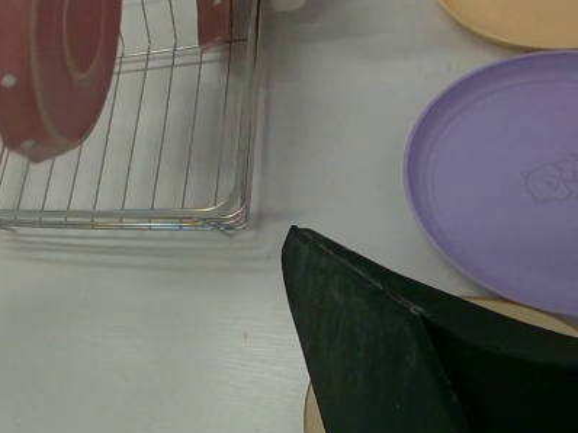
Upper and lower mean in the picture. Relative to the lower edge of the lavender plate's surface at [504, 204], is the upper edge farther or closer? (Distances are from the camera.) farther
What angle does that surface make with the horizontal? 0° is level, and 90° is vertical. 1°
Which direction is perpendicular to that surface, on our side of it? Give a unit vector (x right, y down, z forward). [-0.16, -0.35, -0.92]
